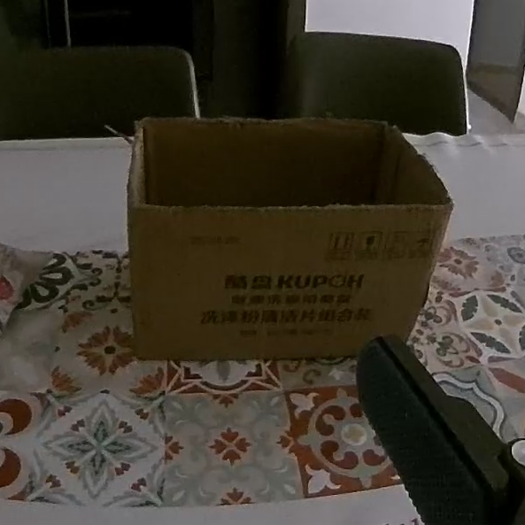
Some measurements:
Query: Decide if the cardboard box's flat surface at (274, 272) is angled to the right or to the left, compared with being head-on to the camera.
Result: Right
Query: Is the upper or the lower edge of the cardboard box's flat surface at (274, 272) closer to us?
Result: Upper
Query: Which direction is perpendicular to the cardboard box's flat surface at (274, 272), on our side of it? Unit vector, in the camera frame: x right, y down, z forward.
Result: x=0.12, y=0.61, z=-0.78
